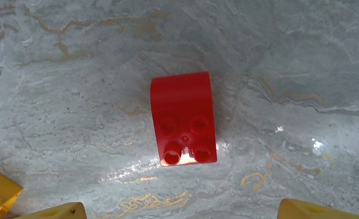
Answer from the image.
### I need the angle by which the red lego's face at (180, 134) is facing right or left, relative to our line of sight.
Left by 5 degrees

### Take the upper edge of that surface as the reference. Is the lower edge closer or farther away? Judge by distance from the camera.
Farther away

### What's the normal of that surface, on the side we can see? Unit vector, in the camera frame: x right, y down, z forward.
x=-0.09, y=0.15, z=-0.98

